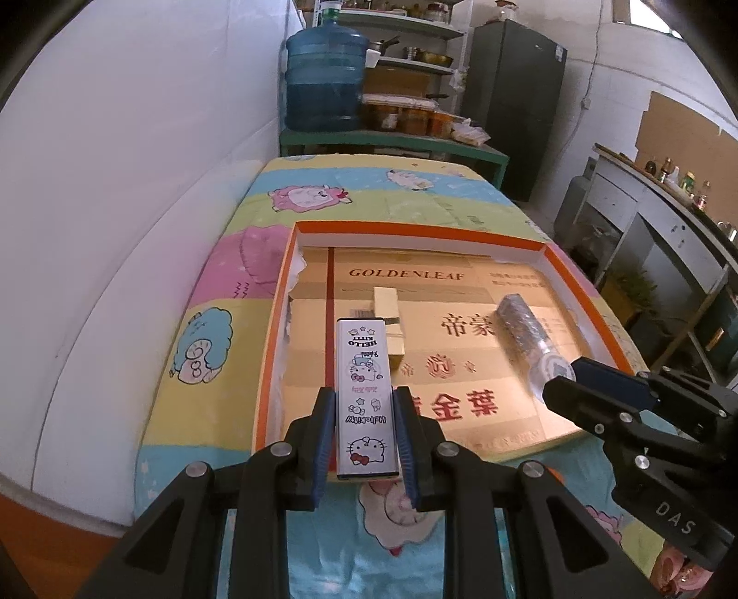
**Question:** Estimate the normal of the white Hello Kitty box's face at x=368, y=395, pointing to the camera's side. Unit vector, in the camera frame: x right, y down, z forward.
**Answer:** [0.04, -0.67, -0.74]

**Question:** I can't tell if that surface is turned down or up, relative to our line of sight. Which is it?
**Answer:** Up

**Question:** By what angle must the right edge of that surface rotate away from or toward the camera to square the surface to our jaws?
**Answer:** Turn it 1 degree toward the camera

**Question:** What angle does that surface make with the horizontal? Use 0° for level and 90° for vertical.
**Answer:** 6 degrees

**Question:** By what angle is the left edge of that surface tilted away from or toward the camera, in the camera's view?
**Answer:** 2 degrees toward the camera

